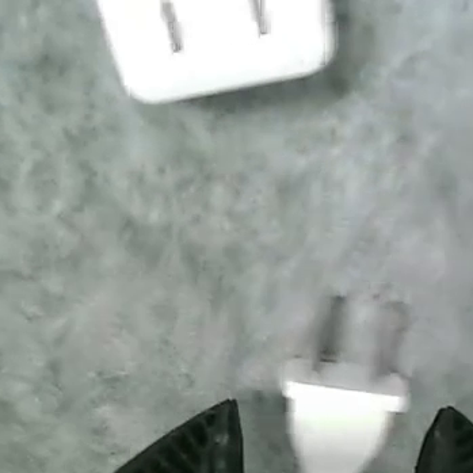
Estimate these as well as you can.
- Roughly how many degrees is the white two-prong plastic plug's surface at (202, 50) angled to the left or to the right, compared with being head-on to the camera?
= To the left by 4 degrees
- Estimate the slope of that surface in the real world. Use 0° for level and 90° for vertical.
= 3 degrees
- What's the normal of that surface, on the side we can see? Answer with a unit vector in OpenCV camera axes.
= (-0.02, 0.33, -0.94)
